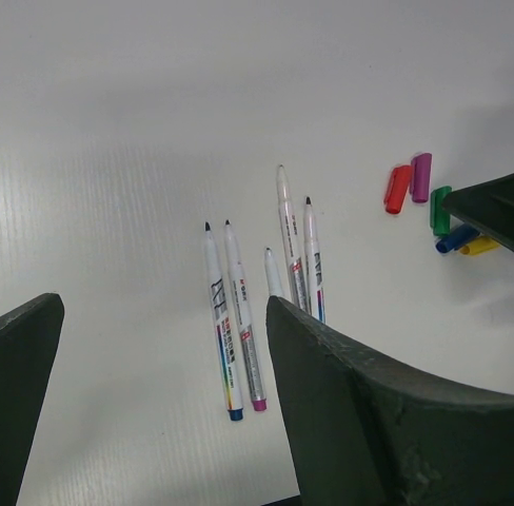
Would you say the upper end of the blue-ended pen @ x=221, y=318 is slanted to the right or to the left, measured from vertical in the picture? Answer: left
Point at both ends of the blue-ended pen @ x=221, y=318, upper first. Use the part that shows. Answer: x=206, y=222 and x=236, y=421
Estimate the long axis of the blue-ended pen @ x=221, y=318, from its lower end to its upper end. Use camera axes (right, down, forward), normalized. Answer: [-0.16, -0.98, 0.10]
